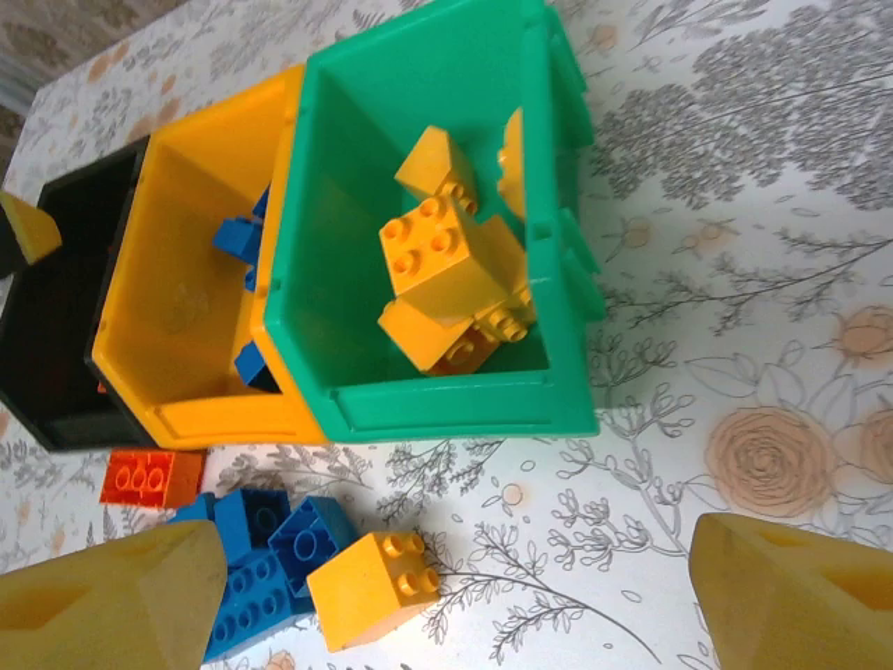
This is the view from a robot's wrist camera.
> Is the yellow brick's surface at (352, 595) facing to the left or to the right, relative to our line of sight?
Left.
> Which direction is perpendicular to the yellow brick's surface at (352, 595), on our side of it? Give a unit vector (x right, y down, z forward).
(-0.48, -0.30, -0.83)
